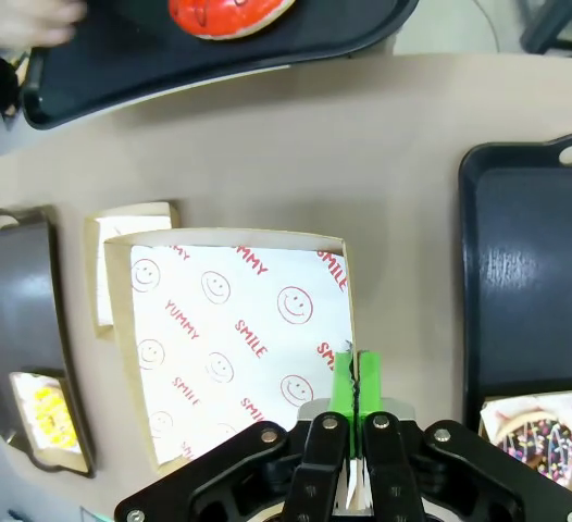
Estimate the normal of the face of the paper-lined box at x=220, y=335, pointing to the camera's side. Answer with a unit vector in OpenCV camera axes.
[-0.33, 0.13, -0.93]
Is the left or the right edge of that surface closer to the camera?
the right edge
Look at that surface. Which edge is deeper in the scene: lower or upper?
the lower edge
